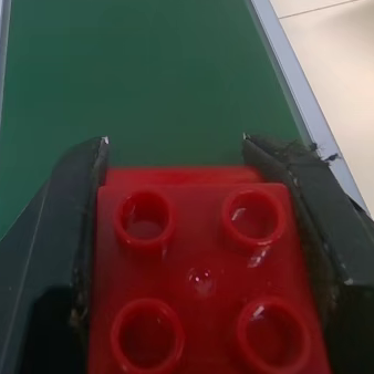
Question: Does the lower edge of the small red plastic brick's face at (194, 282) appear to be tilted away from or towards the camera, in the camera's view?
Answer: towards the camera

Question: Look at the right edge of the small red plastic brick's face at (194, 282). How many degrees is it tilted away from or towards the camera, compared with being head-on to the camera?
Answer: away from the camera by 6 deg

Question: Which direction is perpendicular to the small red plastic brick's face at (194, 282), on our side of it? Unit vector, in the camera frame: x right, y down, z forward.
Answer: (0.09, -0.34, -0.94)

